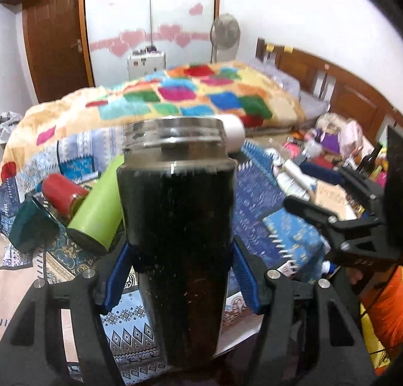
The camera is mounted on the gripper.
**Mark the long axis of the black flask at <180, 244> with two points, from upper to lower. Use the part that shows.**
<173, 117> and <189, 367>

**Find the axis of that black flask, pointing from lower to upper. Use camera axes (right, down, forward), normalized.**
[-0.04, -0.99, -0.16]

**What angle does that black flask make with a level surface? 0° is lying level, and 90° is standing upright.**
51 deg

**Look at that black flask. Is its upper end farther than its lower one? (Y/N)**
N

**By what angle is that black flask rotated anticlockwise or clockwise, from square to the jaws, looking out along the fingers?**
anticlockwise by 4 deg

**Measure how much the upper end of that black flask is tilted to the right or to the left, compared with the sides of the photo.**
left by 4 deg

